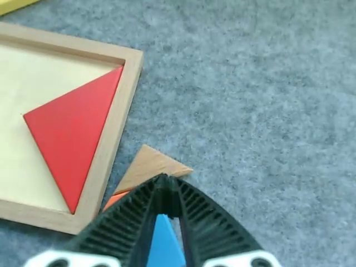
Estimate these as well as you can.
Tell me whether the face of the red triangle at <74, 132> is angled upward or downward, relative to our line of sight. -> Up.
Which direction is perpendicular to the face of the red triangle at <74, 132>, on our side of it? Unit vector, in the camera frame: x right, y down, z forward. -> x=0.03, y=-0.32, z=-0.95
